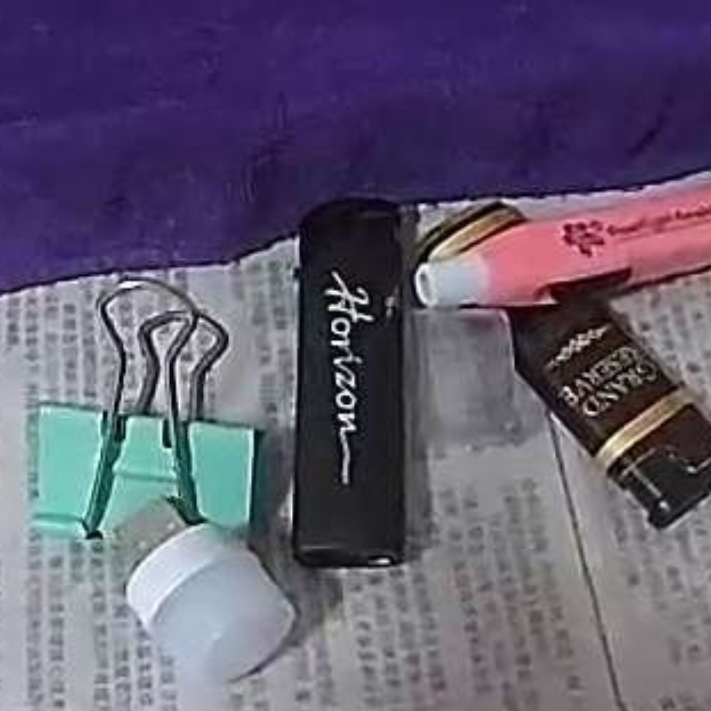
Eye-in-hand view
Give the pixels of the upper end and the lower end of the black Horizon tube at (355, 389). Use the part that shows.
(356, 204) and (353, 573)
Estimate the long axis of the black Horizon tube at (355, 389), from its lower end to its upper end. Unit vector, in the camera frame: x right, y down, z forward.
[0.00, -0.89, 0.46]
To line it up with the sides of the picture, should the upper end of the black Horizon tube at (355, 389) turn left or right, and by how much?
0 degrees
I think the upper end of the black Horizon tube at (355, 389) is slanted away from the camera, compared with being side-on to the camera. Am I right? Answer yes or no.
yes
